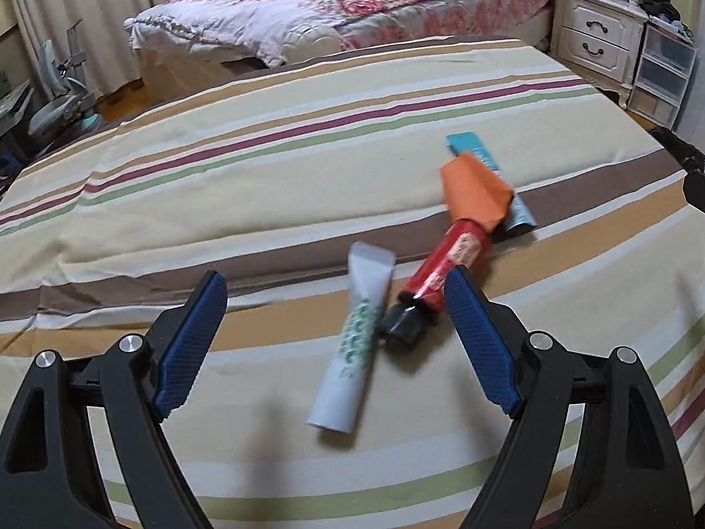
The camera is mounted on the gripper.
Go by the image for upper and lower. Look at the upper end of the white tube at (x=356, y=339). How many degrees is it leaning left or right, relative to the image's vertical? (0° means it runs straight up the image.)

Right by 15°

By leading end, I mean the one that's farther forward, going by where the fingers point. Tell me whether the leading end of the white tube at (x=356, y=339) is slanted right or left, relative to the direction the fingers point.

Right

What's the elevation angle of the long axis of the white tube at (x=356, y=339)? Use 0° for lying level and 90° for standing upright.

1°

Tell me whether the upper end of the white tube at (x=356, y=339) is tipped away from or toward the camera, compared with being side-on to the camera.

Away from the camera

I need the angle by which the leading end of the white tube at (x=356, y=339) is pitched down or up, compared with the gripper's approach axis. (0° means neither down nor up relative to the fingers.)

Up by 30°

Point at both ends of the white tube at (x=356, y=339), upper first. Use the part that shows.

(x=380, y=246) and (x=329, y=430)

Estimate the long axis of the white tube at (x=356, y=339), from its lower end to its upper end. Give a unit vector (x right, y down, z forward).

x=0.24, y=-0.82, z=0.52

